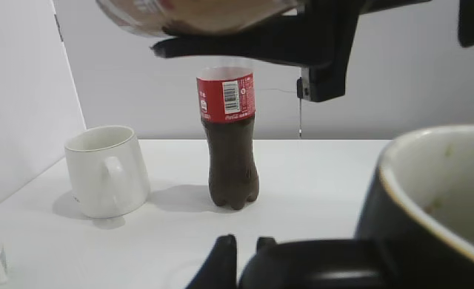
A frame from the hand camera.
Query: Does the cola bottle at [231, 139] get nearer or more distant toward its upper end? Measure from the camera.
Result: Nearer
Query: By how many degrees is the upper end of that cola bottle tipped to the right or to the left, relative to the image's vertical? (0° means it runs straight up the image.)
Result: To the left by 3°
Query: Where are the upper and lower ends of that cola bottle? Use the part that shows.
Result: [228, 67] and [235, 209]
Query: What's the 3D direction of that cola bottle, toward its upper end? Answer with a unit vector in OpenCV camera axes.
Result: (-0.04, -0.92, -0.40)
